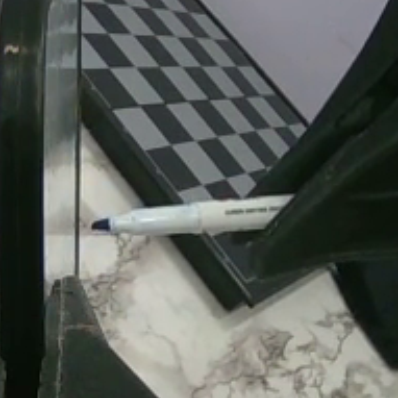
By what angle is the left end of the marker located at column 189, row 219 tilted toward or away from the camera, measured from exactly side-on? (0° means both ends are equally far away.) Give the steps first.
Ends: left column 92, row 226; right column 290, row 211
Axis, right to left (right, down, forward): (-0.89, 0.06, -0.45)
Result: 27 deg toward
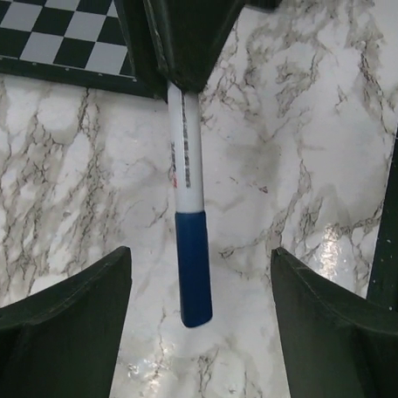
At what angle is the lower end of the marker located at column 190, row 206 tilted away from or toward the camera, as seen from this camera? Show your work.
Ends: lower column 196, row 326; upper column 184, row 83
Axis, upper to lower (right, down, forward): (0.04, 0.99, 0.11)
Result: 8 deg away
